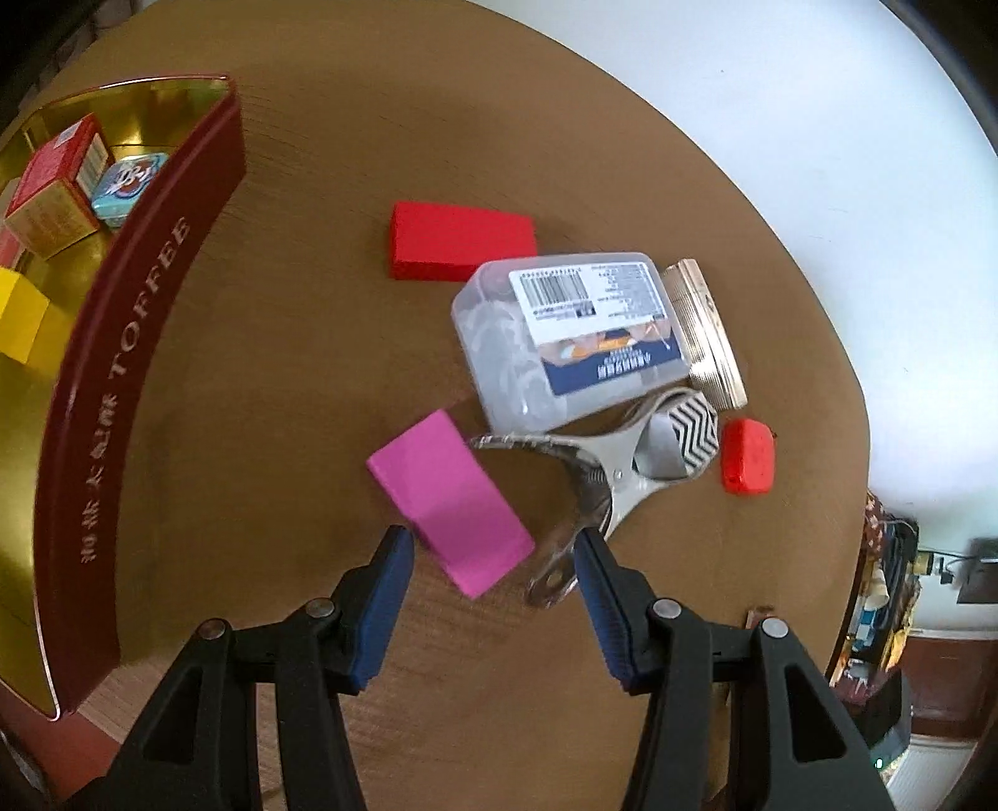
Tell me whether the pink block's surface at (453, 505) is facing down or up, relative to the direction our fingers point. Up.
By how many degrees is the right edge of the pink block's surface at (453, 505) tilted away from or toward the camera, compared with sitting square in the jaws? Away by 18 degrees.
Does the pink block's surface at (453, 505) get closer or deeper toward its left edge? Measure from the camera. Closer.
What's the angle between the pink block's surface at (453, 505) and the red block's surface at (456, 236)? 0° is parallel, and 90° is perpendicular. 4 degrees.
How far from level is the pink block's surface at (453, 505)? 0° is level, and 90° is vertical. 4 degrees.
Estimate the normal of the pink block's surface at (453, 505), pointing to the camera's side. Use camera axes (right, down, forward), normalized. [0.33, -0.18, -0.93]
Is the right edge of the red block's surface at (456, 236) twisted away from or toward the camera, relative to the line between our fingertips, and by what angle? Away by 21 degrees.
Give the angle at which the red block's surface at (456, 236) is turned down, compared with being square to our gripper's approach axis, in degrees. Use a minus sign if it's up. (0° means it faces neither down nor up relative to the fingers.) -22
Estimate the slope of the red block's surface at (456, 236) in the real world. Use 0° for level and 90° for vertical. 0 degrees.
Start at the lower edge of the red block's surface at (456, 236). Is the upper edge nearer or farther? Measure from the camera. Farther.
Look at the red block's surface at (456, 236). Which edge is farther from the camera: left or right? Right.
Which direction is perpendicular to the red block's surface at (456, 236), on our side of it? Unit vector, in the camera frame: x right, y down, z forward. [0.39, -0.15, -0.91]
